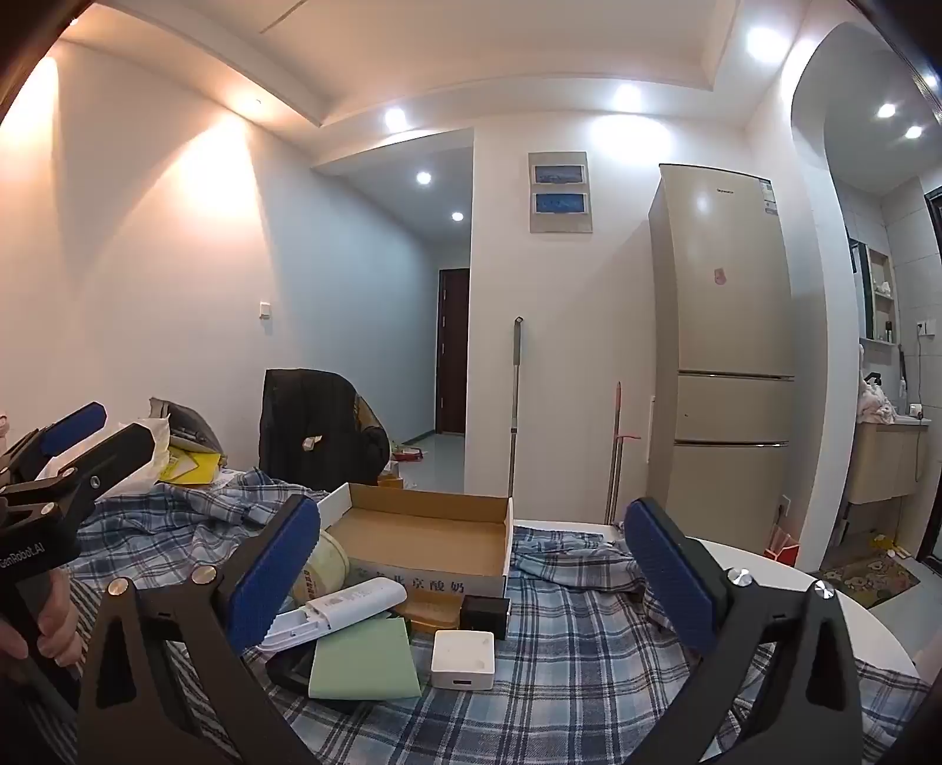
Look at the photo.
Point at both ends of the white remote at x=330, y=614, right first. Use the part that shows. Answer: x=400, y=581 and x=258, y=642
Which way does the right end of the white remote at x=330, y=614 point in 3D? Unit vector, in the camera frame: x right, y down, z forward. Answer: x=0.63, y=-0.05, z=0.78
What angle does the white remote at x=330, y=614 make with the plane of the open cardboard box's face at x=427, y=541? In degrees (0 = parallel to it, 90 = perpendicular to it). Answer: 1°
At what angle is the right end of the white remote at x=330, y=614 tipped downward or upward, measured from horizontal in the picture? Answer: 23° up
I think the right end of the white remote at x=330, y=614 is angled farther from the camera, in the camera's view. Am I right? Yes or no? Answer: Yes
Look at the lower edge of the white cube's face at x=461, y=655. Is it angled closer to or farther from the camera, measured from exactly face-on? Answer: Closer
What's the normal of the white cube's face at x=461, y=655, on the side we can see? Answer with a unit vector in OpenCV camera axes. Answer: x=0.02, y=-1.00, z=-0.05
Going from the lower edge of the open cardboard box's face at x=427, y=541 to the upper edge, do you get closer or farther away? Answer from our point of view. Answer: Farther away
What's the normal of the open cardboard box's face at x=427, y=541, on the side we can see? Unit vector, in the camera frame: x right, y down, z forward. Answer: x=0.01, y=-1.00, z=-0.10
